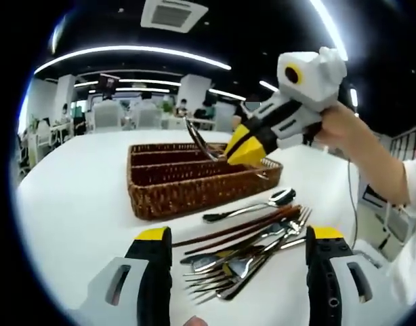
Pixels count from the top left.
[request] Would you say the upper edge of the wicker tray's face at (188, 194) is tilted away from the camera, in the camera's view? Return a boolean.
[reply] false
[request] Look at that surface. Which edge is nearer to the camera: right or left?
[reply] the left edge
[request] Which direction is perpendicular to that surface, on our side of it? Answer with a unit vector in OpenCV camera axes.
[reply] [0.49, 0.26, -0.83]
